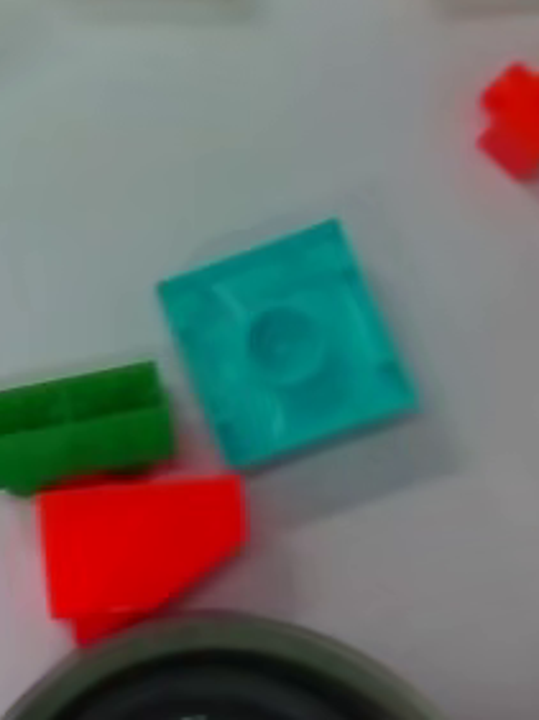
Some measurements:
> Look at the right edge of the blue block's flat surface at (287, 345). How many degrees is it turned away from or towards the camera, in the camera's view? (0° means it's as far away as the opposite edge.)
4 degrees away from the camera
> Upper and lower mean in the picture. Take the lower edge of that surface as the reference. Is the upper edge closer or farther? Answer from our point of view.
Farther
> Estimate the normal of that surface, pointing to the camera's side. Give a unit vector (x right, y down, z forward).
(0.05, -0.13, -0.99)
